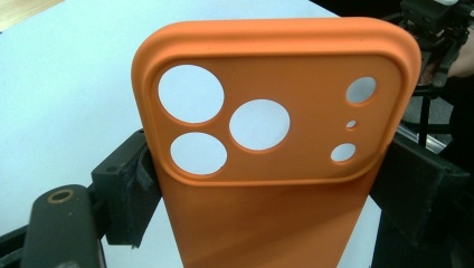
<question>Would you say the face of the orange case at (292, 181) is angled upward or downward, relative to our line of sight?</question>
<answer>Down.</answer>
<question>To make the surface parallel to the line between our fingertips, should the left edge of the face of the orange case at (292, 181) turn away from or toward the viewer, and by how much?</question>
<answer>0 degrees.</answer>
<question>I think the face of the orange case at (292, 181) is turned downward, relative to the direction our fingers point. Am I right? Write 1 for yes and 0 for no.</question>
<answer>1</answer>
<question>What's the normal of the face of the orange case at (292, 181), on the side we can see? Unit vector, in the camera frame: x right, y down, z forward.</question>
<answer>(0.00, 0.52, -0.86)</answer>
